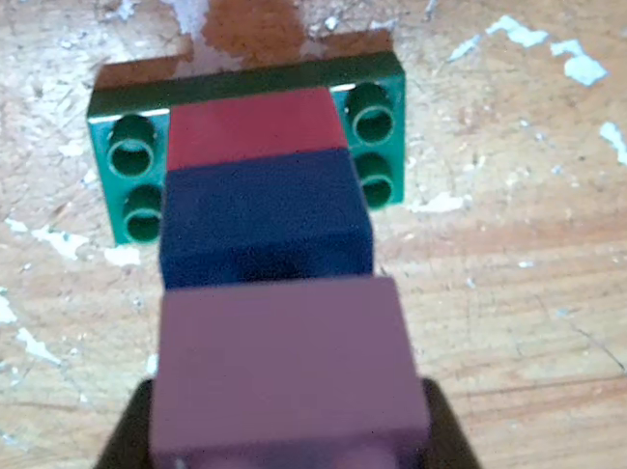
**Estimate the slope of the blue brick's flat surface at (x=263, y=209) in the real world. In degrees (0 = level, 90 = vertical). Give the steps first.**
Normal (right, down, forward): (-0.04, -0.68, -0.73)
Up: (0.16, 0.66, -0.73)
Result: 86°.

